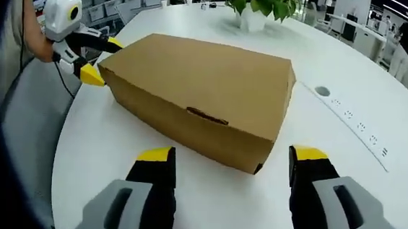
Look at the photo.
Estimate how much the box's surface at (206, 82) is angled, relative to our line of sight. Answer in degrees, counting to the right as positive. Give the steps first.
Normal (right, down, forward): [-0.09, -0.66, -0.75]
Result: -6
